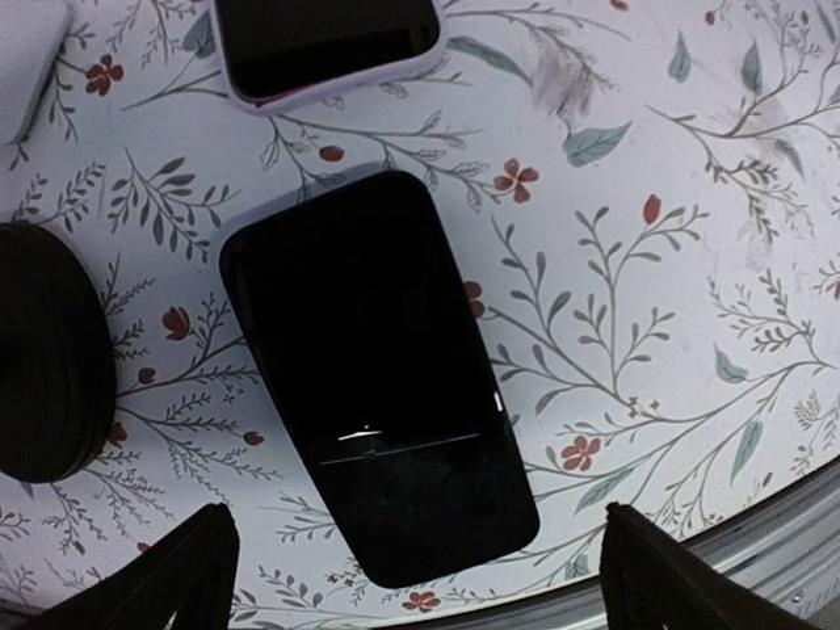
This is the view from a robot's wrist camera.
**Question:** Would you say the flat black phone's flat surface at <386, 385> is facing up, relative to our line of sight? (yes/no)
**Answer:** No

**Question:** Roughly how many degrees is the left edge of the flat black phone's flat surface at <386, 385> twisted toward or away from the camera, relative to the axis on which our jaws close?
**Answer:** 4 degrees toward the camera

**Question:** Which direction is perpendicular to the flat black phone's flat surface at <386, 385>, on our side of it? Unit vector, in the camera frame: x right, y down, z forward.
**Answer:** x=0.08, y=0.14, z=-0.99

